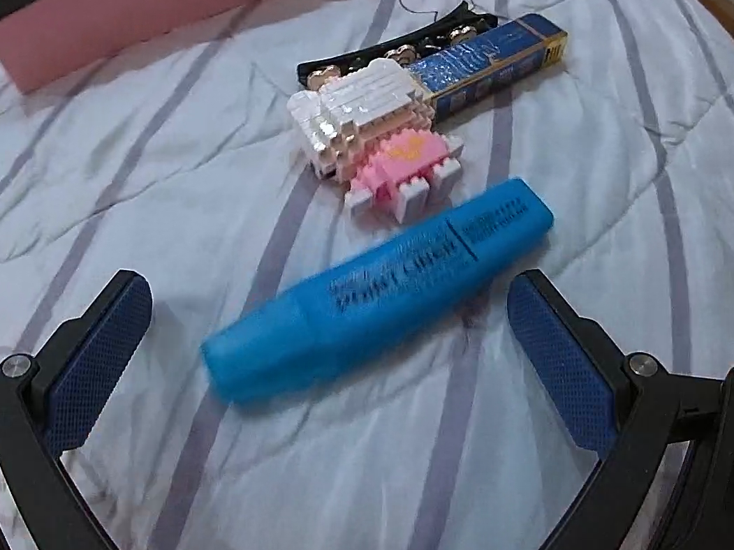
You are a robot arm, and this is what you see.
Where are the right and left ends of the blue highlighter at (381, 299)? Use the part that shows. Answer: (541, 196) and (211, 383)
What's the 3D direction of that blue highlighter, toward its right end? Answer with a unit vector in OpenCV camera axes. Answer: [0.86, -0.47, 0.21]
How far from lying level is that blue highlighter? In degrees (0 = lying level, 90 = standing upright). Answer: 1 deg
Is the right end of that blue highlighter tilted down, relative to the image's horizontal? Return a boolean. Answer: false
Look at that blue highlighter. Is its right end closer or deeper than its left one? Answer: deeper
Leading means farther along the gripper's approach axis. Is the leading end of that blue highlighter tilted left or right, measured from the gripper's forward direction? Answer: right
